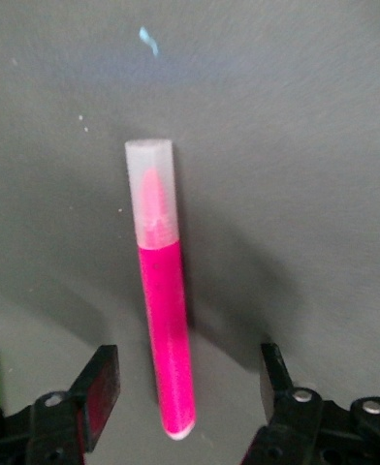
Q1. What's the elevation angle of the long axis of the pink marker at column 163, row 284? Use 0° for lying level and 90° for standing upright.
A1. 5 deg

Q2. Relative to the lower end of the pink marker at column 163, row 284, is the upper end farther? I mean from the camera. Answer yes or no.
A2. no

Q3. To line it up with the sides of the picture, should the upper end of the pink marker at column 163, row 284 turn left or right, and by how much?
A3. turn it right by 6 deg

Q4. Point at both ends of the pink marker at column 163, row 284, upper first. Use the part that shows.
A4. column 148, row 139 and column 179, row 440

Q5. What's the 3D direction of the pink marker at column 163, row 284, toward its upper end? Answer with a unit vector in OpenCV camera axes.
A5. (-0.07, -0.95, -0.32)

